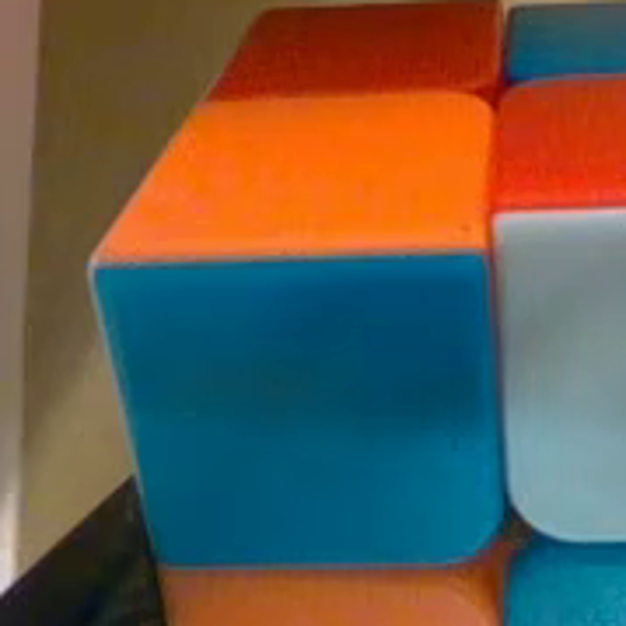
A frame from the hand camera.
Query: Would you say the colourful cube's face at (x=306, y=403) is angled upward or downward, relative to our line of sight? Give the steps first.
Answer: Normal (right, down, forward): x=-0.17, y=0.47, z=-0.87
Result: downward
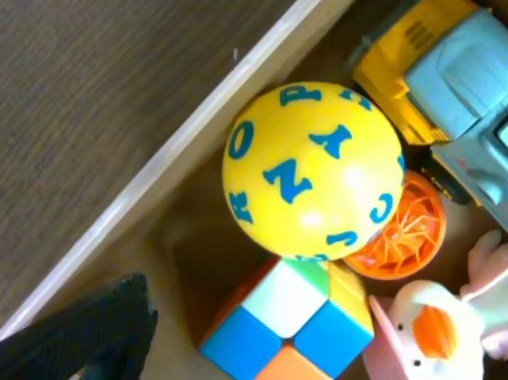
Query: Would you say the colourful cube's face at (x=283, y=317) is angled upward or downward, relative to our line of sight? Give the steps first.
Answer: Normal (right, down, forward): x=-0.16, y=0.21, z=-0.97
Result: downward
